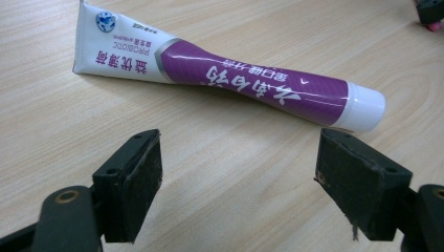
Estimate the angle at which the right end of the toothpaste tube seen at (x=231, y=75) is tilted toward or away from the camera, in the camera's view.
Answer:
9 deg toward
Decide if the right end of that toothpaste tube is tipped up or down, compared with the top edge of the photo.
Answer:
Down
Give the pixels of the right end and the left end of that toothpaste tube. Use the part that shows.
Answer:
(x=382, y=116) and (x=76, y=35)
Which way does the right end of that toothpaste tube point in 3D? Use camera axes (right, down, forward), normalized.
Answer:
x=0.96, y=0.27, z=-0.08
